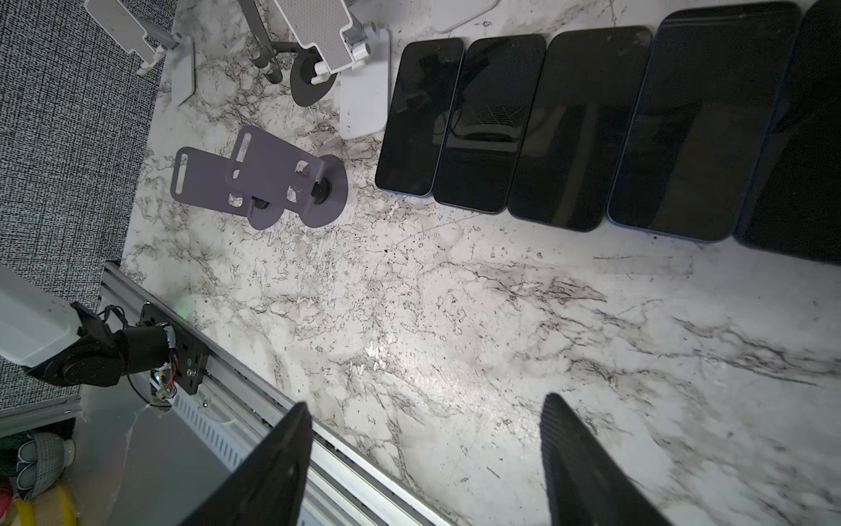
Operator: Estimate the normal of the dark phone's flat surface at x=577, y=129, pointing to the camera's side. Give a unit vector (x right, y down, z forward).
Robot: [-0.42, -0.04, -0.91]
